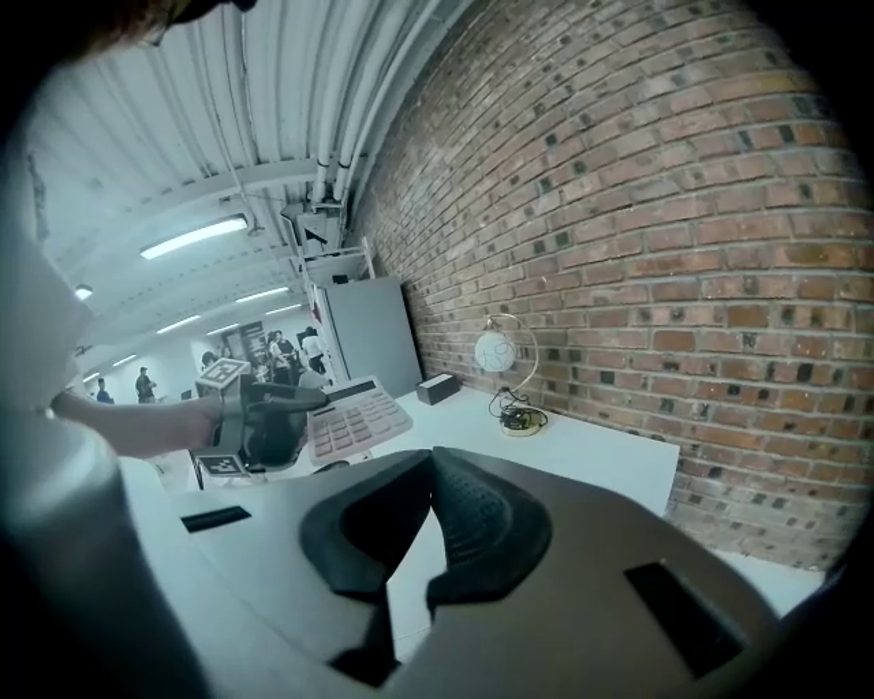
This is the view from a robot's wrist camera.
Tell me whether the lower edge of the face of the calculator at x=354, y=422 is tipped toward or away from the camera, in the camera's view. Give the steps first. Normal (right, down, forward): (-0.03, -0.89, -0.46)
Result: toward the camera
